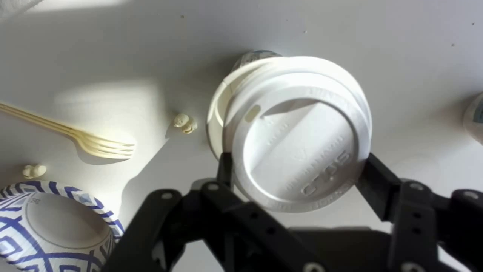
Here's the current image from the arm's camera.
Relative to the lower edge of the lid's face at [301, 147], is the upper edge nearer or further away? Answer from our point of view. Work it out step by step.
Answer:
Normal (right, down, forward): [-0.04, 0.33, -0.94]
Result: Nearer.
